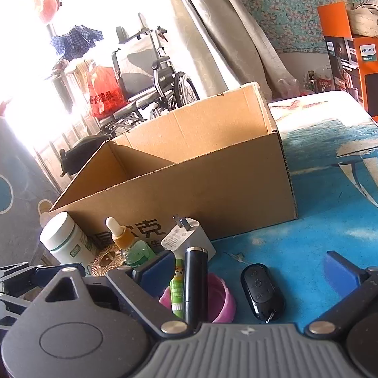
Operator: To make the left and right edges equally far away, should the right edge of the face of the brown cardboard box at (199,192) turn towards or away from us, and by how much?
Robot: turn it 7 deg away from us
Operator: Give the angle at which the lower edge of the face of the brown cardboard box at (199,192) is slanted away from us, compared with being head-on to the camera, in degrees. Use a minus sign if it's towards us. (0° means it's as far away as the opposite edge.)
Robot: 37
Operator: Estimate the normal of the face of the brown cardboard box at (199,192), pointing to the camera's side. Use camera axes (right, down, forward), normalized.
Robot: [-0.13, 0.59, -0.80]
